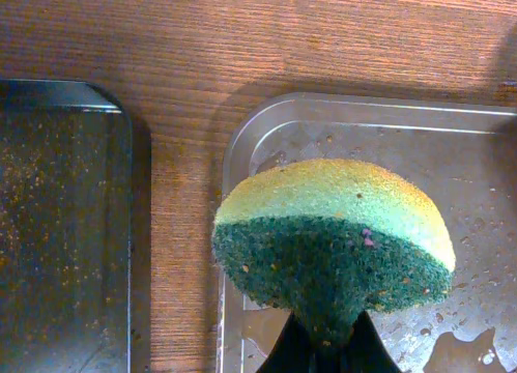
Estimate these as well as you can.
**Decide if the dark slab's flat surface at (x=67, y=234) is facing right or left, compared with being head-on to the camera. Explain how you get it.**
Normal (right, down, forward): x=-0.11, y=0.01, z=-0.99
Result: left

